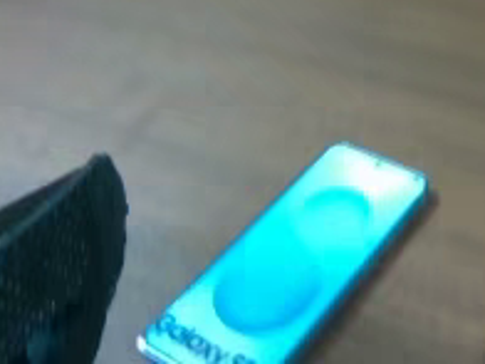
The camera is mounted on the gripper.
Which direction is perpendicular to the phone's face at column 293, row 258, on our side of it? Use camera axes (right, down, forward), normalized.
x=-0.18, y=-0.71, z=-0.68
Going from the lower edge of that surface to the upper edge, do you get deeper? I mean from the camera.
Yes
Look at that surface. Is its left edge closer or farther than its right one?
Farther
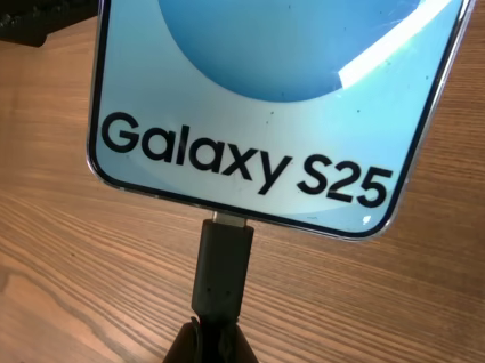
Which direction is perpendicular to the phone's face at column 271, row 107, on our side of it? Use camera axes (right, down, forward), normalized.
x=-0.06, y=0.17, z=-0.98
